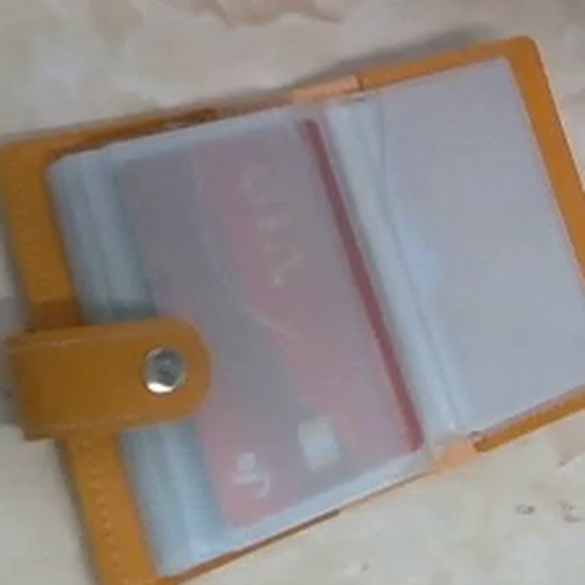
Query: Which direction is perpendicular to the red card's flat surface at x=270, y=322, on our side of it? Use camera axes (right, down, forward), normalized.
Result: x=0.40, y=-0.16, z=-0.90
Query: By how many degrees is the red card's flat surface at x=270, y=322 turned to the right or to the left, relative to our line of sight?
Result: To the right by 22 degrees
